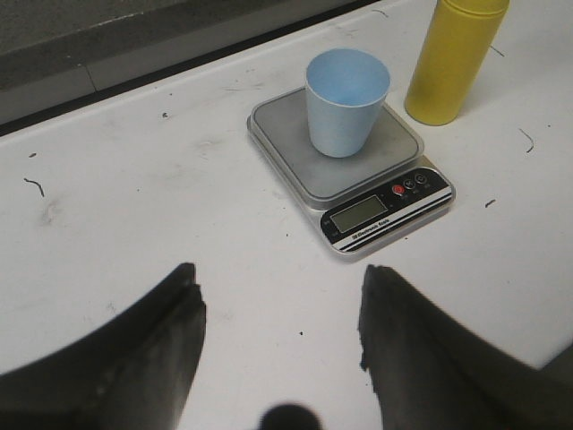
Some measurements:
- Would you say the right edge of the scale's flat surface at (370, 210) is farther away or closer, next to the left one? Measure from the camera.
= farther away
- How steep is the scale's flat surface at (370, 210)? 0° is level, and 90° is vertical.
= 7°
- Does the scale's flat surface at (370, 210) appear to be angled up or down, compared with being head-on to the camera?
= up
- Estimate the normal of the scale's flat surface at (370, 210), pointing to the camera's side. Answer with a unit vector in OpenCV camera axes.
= [0.08, -0.45, -0.89]
